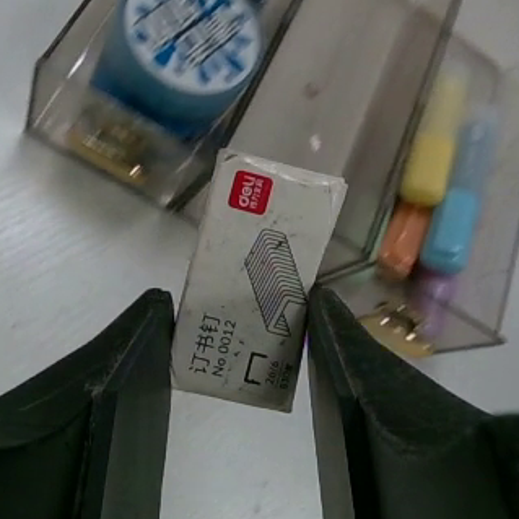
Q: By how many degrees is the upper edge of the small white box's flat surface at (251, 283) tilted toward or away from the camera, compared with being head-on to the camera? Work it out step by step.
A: Normal (right, down, forward): (0.05, 0.09, -0.99)
Result: 7 deg toward the camera.
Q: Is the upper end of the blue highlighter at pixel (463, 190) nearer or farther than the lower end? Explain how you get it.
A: Ends: upper (488, 105); lower (439, 273)
Axis, lower to upper (right, down, forward): (0.38, -0.81, 0.45)
Result: Farther.
